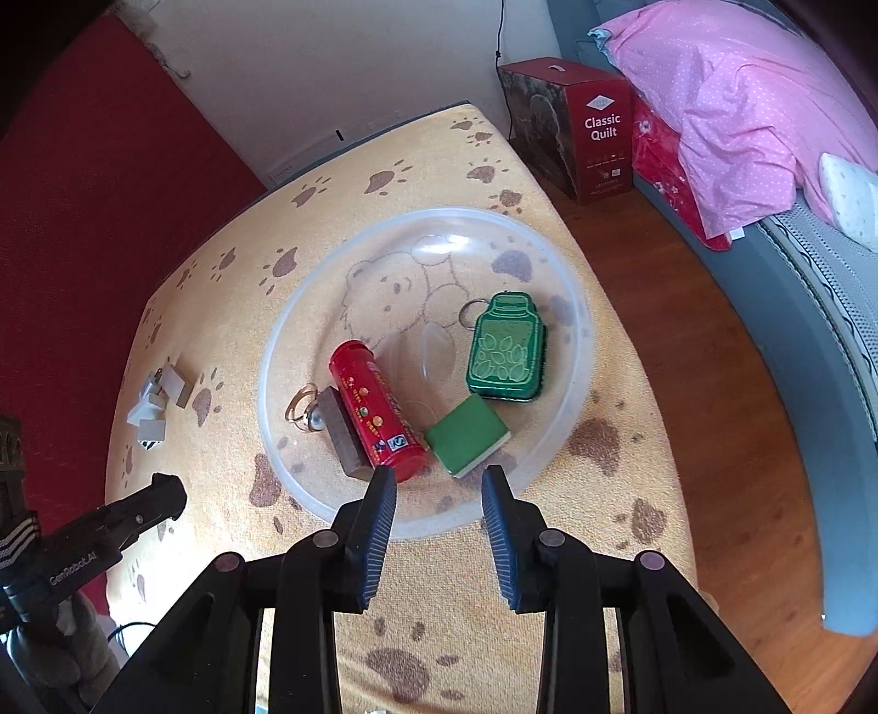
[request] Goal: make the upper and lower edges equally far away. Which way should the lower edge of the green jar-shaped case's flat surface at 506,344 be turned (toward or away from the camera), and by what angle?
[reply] turn it away from the camera by 28 degrees
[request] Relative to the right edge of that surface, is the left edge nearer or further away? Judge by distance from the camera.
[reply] further away
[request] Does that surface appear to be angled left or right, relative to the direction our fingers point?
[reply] left
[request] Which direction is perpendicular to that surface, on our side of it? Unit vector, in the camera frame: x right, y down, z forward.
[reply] [-0.36, -0.42, -0.83]
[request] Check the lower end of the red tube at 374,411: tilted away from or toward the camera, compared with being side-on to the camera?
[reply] toward
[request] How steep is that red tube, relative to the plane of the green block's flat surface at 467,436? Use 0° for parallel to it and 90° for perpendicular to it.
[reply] 5 degrees
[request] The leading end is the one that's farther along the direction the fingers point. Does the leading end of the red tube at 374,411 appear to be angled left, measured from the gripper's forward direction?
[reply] yep
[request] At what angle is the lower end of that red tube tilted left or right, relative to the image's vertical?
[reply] right by 24 degrees
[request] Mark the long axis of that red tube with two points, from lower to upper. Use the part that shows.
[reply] 406,479 and 345,341
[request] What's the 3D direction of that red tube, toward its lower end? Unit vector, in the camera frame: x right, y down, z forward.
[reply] [0.44, 0.69, -0.58]
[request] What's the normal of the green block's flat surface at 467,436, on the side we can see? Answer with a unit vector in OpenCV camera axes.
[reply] [-0.29, -0.41, -0.86]
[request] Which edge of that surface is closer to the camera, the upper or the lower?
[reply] lower
